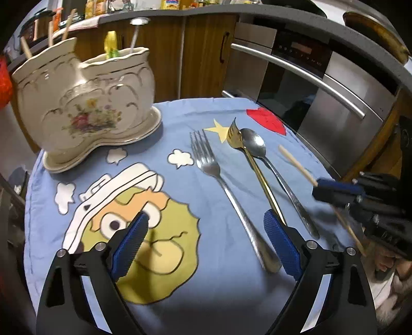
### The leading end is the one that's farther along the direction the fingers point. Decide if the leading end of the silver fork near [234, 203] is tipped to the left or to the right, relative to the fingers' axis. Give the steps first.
Ends: upper [190, 133]; lower [276, 272]
Axis, lower to upper (right, down, forward): x=-0.43, y=-0.72, z=0.55
Fingers: x=-0.01, y=-0.25, z=0.97
Result: left

